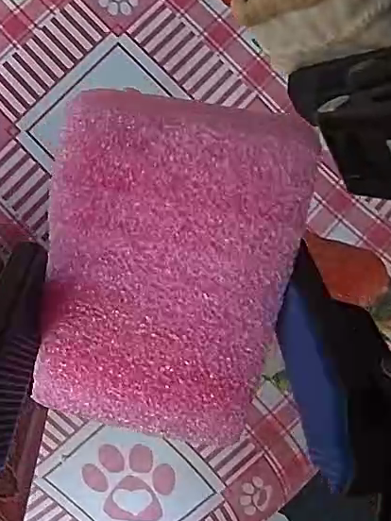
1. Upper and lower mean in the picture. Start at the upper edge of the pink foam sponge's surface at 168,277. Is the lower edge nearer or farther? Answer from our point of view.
Farther.
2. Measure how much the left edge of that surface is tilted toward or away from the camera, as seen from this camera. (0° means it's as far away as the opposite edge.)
Away by 6°.
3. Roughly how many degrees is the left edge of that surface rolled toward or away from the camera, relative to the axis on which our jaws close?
Away by 7°.
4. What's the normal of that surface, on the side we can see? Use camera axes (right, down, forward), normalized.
x=-0.05, y=0.34, z=-0.94
